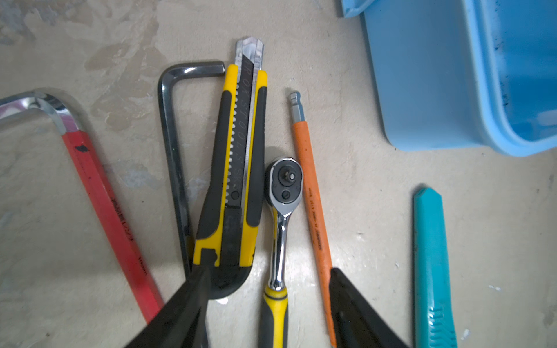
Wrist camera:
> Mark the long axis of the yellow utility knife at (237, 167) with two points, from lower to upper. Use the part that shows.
(222, 299) and (252, 37)
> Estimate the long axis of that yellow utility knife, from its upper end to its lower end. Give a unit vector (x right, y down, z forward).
[-0.10, 0.99, -0.06]
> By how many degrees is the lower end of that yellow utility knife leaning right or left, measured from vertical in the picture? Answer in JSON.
{"direction": "left", "degrees": 6}
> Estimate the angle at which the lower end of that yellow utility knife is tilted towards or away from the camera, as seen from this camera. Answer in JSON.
{"direction": "towards", "degrees": 6}
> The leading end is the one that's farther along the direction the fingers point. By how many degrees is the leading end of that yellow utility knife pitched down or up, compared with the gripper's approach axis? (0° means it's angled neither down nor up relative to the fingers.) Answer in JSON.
{"direction": "up", "degrees": 59}
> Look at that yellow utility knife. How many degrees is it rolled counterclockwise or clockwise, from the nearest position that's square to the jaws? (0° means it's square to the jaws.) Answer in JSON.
{"direction": "clockwise", "degrees": 7}
